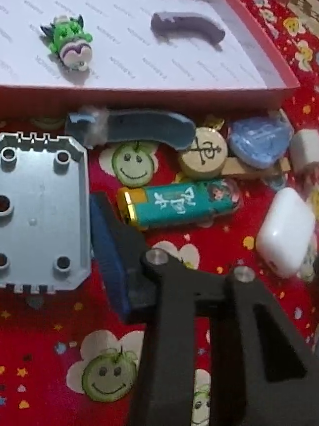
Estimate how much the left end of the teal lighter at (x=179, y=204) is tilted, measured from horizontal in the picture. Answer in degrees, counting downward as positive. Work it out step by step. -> Ends: left (x=118, y=212); right (x=238, y=193)
Result: 9
